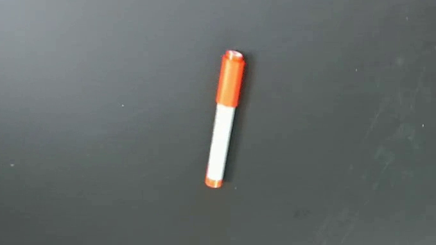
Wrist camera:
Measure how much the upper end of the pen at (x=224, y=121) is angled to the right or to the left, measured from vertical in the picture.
10° right

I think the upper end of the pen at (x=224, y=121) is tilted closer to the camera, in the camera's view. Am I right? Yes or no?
yes

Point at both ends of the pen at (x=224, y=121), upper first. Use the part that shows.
(x=236, y=50) and (x=212, y=188)

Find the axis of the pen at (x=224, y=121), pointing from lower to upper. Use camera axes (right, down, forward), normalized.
(0.18, -0.91, -0.39)

